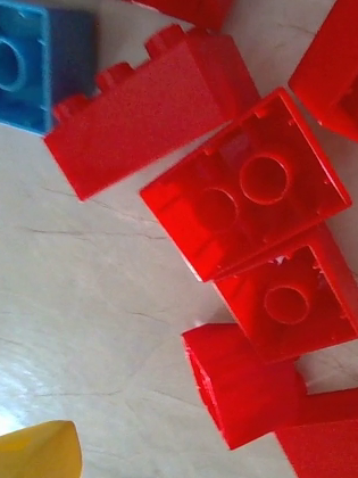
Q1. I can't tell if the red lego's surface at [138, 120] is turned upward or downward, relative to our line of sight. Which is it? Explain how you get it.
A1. Normal (right, down, forward): [-0.39, 0.38, -0.84]
Result: downward

